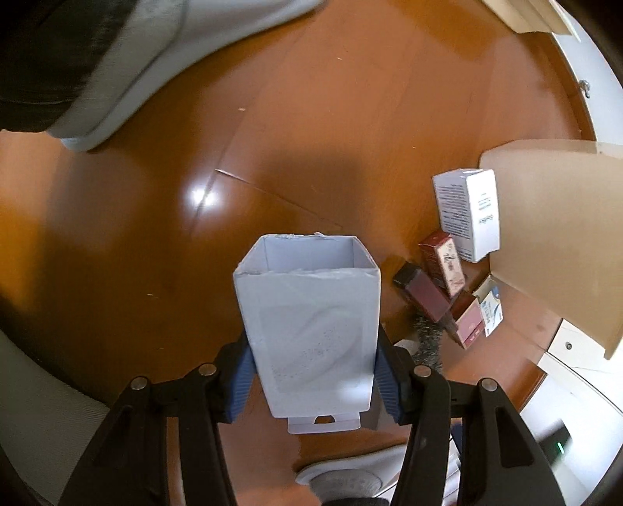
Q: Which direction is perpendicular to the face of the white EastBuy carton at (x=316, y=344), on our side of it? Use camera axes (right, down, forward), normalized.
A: [0.02, 0.29, -0.96]
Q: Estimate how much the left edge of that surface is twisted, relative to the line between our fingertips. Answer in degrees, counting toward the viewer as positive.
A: 0
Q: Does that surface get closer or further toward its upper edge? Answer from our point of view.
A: Closer.
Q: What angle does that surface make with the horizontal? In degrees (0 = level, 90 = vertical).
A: 13°.
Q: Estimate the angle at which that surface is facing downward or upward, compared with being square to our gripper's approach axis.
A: 4° downward.
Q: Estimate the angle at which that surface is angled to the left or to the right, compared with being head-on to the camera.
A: 3° to the right.
